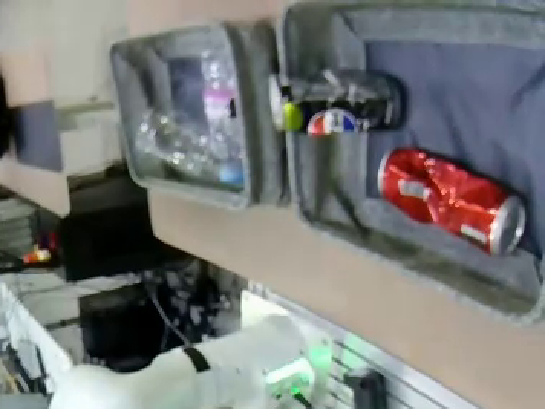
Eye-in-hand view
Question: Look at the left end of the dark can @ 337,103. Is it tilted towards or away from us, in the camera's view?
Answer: Towards

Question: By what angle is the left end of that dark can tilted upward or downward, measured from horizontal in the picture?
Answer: 7° down

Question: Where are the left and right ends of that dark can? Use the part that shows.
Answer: 272,112 and 402,97

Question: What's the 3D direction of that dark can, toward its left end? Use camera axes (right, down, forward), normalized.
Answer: [-0.98, 0.18, -0.12]

